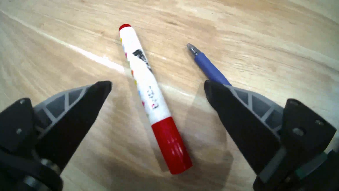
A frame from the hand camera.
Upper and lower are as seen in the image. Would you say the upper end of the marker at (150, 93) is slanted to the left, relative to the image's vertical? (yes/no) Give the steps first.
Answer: Ends: upper (123, 24); lower (183, 171)
Result: yes
